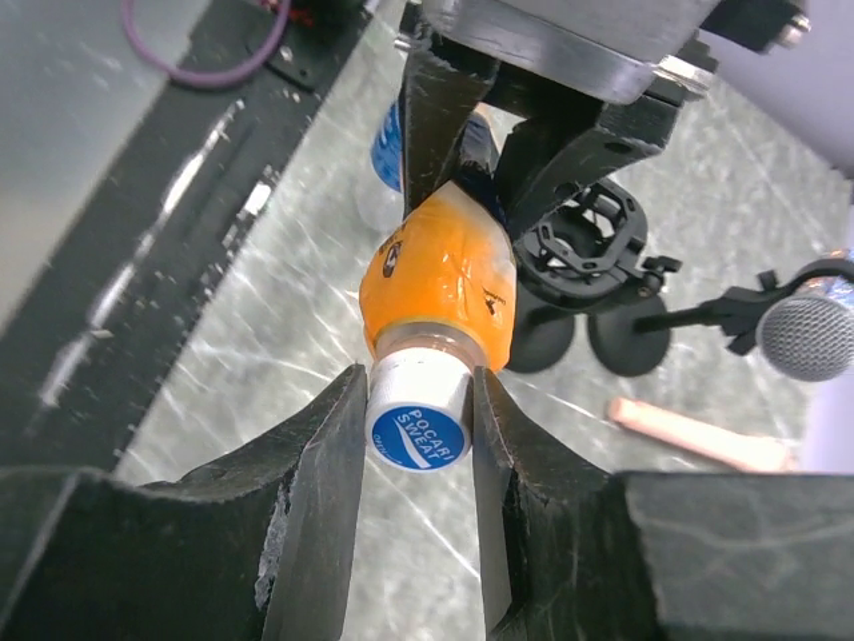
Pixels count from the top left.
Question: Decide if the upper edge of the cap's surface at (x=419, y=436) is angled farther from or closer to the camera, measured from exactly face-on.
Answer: Closer

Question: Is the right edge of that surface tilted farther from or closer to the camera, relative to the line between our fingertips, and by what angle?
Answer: Closer by 1°

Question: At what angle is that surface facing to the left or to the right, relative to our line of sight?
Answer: Left by 4°

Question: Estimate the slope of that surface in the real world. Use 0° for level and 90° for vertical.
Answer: 47°

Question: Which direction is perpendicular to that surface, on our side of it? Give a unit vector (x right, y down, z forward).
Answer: (-0.04, 0.56, -0.83)

